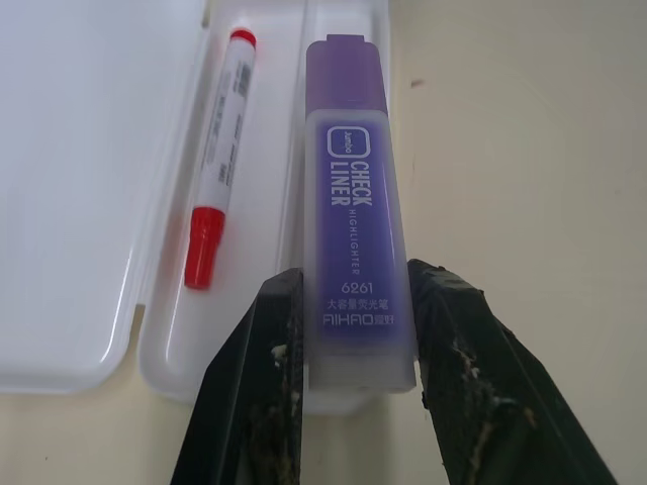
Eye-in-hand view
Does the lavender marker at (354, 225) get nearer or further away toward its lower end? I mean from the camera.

Nearer

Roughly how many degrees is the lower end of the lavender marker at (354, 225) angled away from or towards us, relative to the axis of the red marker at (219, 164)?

Towards us by 3 deg

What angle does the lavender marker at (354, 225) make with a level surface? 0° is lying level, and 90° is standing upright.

8 deg

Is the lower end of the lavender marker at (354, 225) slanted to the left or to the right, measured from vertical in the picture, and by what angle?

To the right by 2 deg

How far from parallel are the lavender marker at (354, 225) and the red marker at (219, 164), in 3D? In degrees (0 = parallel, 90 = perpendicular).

5 deg

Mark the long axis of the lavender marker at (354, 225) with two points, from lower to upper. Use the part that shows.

(360, 411) and (348, 32)

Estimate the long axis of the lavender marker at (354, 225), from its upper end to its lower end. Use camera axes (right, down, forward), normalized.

(-0.01, 0.90, -0.44)

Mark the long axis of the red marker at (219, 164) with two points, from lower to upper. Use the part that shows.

(196, 289) and (245, 29)

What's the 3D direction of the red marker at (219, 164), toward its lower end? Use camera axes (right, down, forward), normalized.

(-0.06, 0.92, -0.38)

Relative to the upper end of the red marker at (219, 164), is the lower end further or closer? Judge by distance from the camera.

Closer

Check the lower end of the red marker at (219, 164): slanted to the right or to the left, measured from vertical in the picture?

To the left

